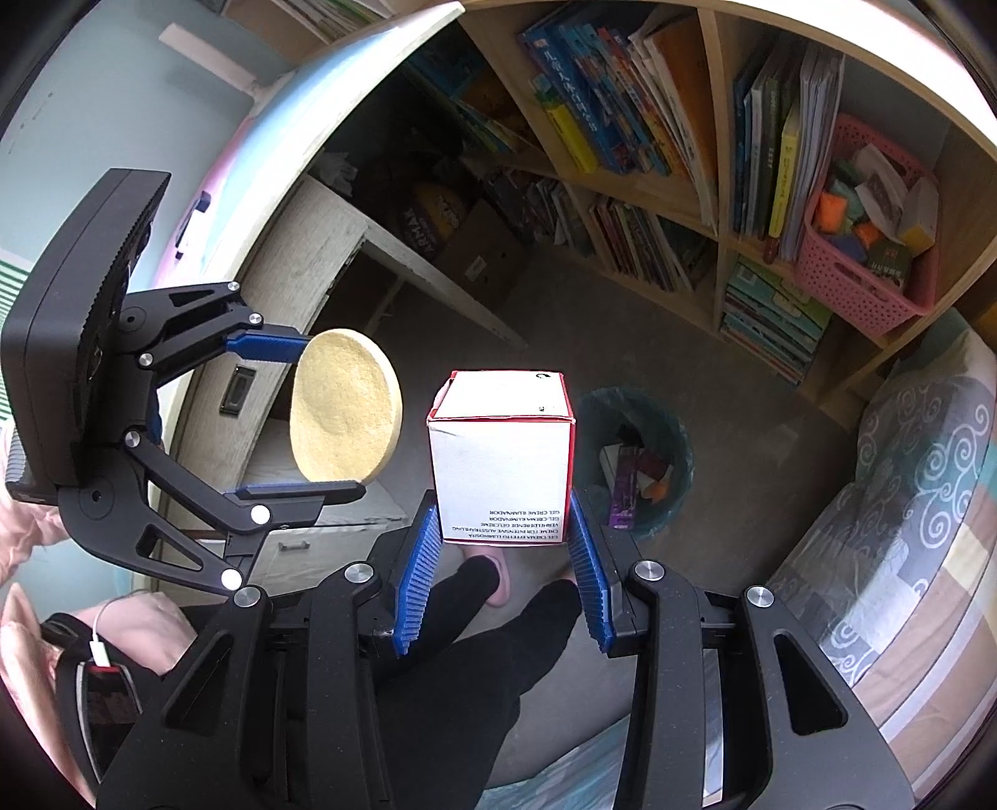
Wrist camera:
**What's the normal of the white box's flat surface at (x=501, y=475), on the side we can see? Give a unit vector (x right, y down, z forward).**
x=-0.07, y=0.37, z=-0.92

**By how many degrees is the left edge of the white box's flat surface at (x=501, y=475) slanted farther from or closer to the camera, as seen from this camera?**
farther from the camera by 4 degrees

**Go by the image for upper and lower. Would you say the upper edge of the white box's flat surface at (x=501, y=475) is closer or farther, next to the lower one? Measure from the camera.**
closer

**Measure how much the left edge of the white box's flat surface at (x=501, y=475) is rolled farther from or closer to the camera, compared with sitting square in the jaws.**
farther from the camera by 4 degrees

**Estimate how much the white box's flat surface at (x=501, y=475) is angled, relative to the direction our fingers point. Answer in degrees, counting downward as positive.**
7

